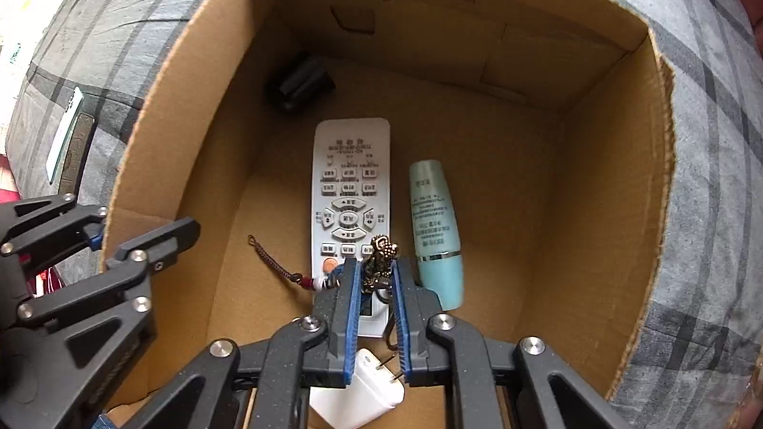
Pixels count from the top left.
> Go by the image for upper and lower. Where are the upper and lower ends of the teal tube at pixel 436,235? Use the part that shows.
421,160 and 448,310
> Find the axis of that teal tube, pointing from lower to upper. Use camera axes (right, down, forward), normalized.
[-0.16, -0.98, 0.13]
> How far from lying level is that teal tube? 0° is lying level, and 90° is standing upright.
2°
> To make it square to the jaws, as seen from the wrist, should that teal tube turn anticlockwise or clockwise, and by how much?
turn it clockwise by 11°
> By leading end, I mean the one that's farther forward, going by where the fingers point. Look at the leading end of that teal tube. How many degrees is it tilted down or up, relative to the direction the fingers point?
up by 63°
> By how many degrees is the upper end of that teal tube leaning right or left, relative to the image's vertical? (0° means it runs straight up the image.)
left by 10°
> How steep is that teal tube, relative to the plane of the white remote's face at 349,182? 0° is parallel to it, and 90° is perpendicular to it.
5°
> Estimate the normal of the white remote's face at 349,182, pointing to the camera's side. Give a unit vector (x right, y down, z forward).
[-0.12, -0.01, -0.99]
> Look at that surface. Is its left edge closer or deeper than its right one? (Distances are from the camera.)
deeper
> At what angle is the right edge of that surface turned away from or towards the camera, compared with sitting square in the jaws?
towards by 8°
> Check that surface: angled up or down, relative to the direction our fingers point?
up
